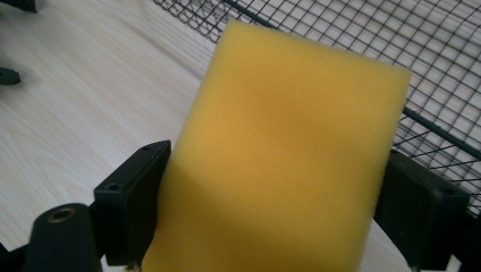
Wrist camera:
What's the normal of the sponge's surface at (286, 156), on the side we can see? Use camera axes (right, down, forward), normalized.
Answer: (-0.10, -0.15, -0.98)
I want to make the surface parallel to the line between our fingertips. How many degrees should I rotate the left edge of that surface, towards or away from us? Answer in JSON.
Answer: {"turn": "towards", "degrees": 6}
